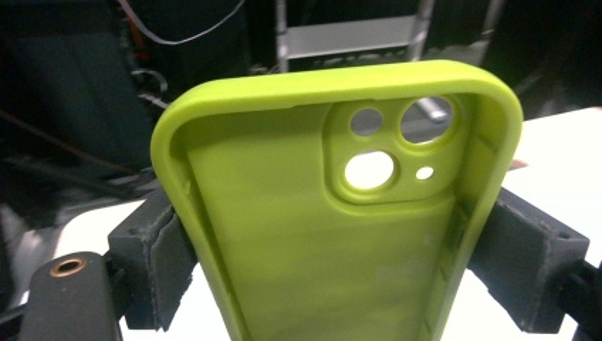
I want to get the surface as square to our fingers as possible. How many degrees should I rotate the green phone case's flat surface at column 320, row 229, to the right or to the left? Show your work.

Normal (right, down, forward): (0.03, 0.51, -0.86)
Fingers: (0.00, -0.30, 0.95)
Result: Turn it left by 2°.

